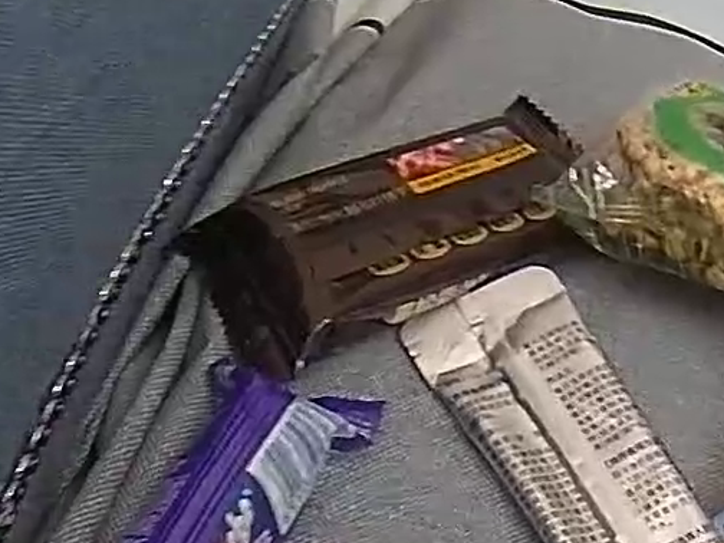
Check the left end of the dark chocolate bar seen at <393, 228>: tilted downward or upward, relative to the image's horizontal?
downward

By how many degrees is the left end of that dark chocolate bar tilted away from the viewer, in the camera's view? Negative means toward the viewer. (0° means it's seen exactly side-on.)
-35

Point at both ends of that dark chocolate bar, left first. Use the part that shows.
<213, 318> and <578, 149>

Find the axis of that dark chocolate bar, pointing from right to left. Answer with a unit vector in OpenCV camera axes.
x=-0.76, y=0.39, z=-0.52

